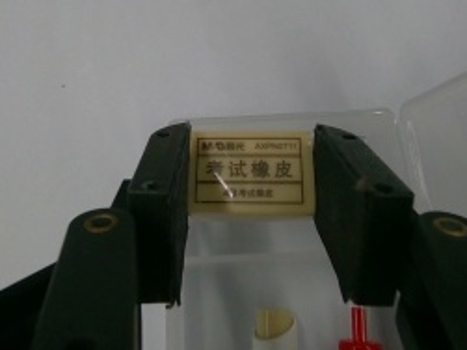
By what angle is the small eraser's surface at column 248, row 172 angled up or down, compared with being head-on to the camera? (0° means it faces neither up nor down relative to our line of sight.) 15 deg up
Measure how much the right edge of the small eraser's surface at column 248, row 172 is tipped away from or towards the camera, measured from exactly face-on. 0 deg
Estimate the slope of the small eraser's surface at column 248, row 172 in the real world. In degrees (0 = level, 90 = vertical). 3 deg
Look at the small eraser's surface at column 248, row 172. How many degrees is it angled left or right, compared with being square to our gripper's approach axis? 7 deg left
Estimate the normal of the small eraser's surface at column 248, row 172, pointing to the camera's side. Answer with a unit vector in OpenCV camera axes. (-0.03, -0.25, -0.97)
